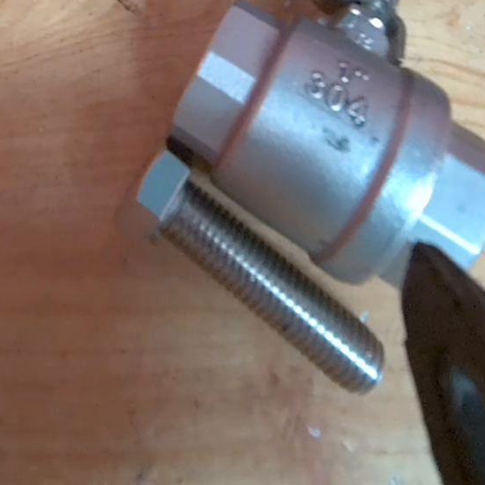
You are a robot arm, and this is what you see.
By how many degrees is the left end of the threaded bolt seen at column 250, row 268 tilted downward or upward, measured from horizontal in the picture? 40° up.
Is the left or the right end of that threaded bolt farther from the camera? Right.
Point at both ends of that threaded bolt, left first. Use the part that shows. column 141, row 179 and column 381, row 377
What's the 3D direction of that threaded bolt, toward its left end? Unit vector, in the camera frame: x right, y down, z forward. x=-0.77, y=-0.54, z=-0.35
